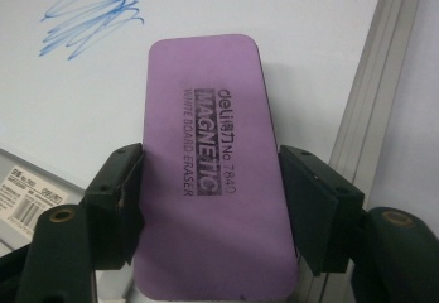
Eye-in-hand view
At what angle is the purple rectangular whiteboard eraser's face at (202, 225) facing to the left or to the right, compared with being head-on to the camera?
3° to the left.
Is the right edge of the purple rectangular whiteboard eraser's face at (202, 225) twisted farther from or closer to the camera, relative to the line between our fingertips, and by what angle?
7° closer to the camera.
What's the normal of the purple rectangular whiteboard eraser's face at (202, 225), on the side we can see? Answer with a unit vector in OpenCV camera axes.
x=0.01, y=-0.30, z=-0.95
